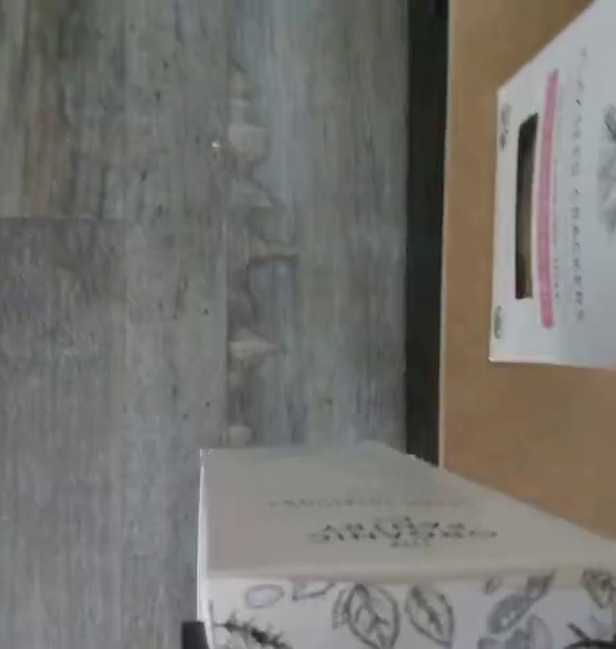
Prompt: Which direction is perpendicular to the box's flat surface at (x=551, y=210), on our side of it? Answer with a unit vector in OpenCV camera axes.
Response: x=-0.99, y=-0.01, z=-0.13

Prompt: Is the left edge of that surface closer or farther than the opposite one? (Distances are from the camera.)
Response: farther

